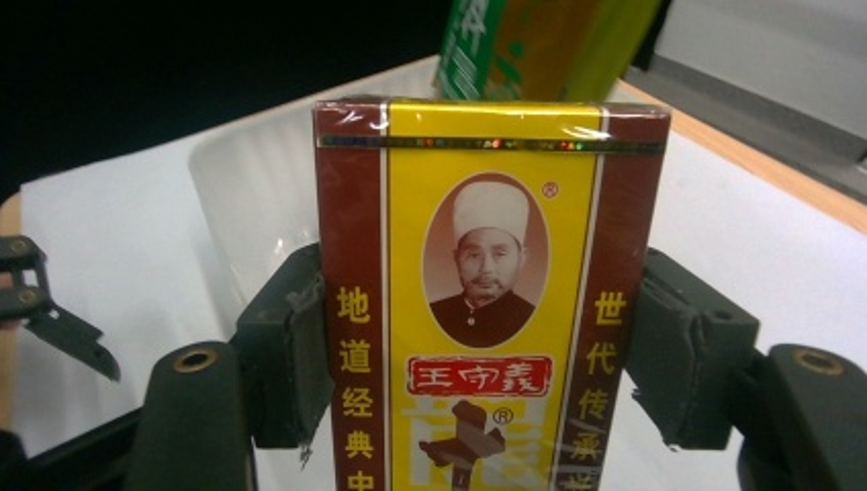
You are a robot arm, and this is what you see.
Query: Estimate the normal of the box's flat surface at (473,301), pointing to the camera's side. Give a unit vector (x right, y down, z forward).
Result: (0.01, 0.28, -0.96)
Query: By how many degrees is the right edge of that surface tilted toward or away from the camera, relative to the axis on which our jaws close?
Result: 0 degrees
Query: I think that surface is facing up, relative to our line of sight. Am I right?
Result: no
